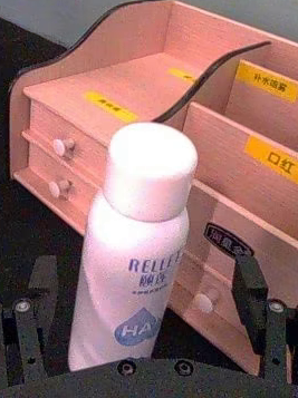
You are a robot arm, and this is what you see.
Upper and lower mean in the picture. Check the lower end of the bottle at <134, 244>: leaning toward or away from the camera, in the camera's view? away
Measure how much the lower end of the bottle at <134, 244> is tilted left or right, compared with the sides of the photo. 14° left
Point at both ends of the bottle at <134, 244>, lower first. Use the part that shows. <100, 379> and <164, 125>
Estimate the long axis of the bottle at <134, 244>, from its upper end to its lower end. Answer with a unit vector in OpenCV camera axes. (-0.21, 0.81, 0.55)
